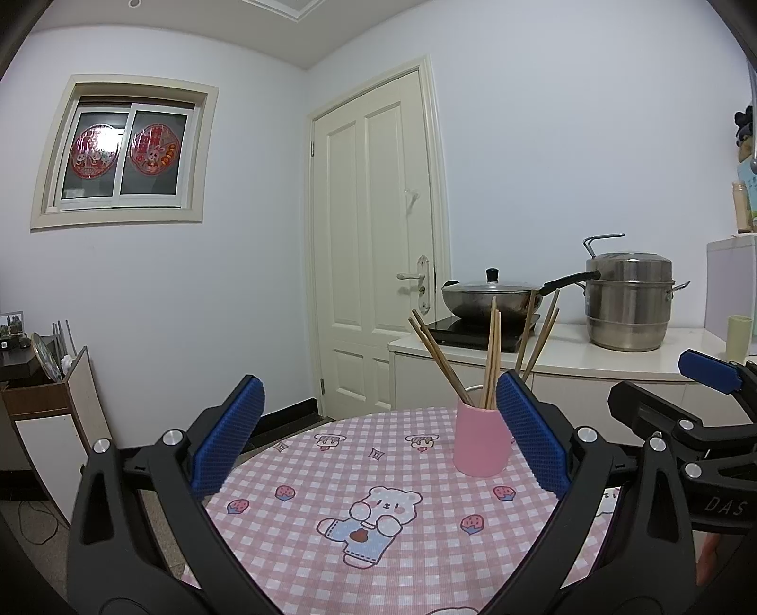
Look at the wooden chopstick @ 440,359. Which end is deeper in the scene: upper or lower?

Lower.

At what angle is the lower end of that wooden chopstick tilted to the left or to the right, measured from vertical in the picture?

Right by 33 degrees.

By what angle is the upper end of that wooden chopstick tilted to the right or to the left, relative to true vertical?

Left by 31 degrees.

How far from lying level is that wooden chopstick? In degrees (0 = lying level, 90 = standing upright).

59 degrees.

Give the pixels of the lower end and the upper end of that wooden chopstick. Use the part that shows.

470,405 and 409,312

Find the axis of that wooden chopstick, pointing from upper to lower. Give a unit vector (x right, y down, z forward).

[0.55, 0.83, 0.10]

